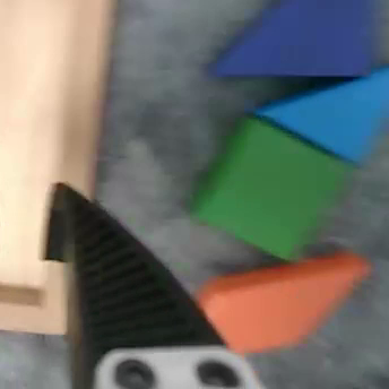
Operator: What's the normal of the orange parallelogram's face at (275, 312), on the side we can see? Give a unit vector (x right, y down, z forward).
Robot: [0.33, 0.39, -0.86]
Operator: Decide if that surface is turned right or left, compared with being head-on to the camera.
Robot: Right.
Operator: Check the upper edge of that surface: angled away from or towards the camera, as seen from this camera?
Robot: Towards.
